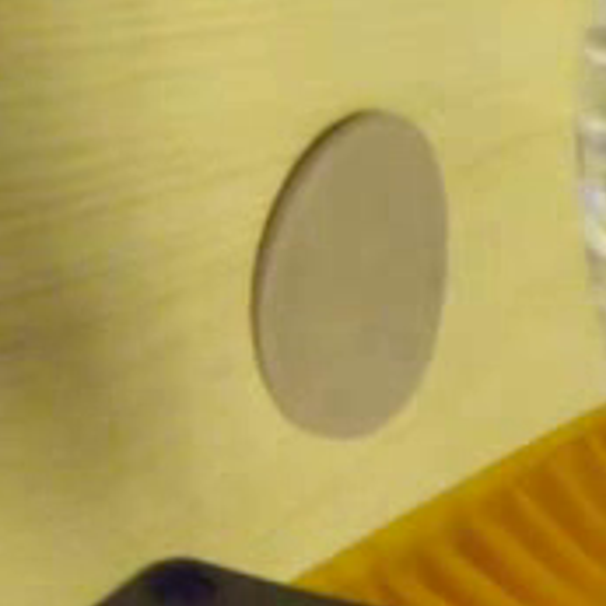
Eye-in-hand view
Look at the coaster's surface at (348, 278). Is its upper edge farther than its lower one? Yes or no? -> no
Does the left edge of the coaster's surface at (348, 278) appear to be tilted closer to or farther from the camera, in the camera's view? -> closer
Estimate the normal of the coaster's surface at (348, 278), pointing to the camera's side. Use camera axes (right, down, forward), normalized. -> x=0.78, y=0.23, z=-0.58
